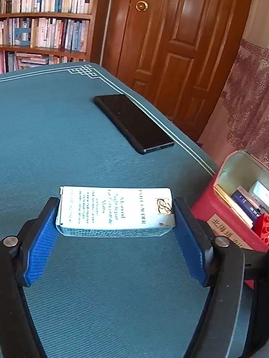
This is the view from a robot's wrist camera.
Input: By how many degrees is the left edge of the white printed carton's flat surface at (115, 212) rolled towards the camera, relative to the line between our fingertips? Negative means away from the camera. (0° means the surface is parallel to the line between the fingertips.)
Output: 6
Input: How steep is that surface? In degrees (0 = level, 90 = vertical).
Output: 13 degrees
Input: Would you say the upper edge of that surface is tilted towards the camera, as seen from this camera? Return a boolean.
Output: false
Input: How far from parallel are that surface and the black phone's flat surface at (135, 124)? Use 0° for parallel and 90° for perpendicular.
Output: 14 degrees
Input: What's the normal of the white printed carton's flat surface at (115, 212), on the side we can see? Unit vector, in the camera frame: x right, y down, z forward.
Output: (0.21, -0.44, -0.87)
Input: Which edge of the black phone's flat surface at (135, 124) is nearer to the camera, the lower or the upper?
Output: lower
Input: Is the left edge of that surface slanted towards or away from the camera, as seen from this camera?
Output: towards
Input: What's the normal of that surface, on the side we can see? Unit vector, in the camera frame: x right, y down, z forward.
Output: (0.27, -0.62, -0.73)
